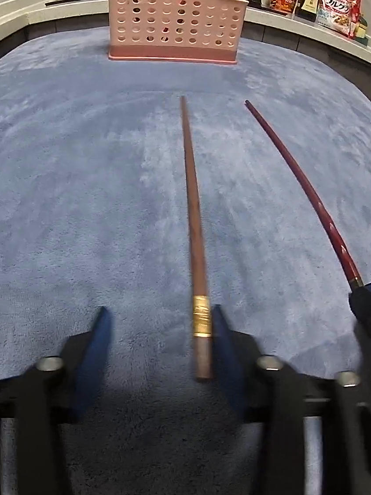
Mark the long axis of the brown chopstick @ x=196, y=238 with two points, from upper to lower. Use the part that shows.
x=181, y=97 and x=203, y=380
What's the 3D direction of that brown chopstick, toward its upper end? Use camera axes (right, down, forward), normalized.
[-0.04, -0.85, 0.52]
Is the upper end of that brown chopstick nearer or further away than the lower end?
further away
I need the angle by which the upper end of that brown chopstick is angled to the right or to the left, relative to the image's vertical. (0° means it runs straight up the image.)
4 degrees left
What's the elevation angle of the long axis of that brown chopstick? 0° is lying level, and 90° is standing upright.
0 degrees
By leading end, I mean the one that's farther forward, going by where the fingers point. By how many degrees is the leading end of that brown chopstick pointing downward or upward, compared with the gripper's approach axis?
42 degrees up
